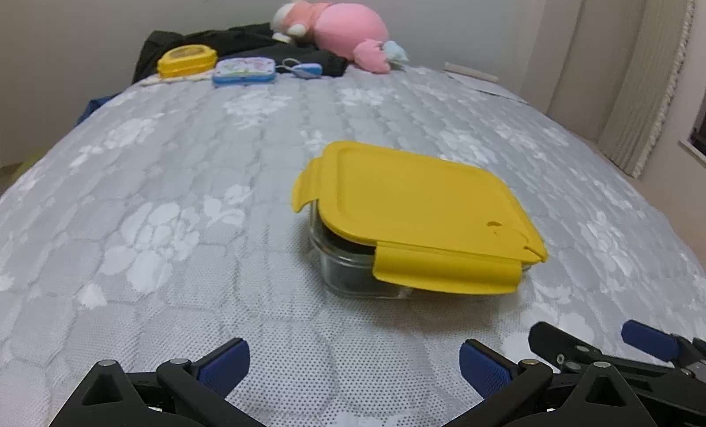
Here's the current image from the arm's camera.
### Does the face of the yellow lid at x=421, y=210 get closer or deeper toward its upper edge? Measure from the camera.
Deeper.

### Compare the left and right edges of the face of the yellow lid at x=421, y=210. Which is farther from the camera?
Right.

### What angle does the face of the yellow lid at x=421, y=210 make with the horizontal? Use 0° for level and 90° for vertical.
3°.

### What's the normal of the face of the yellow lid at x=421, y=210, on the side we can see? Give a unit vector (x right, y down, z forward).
(0.20, -0.80, -0.57)

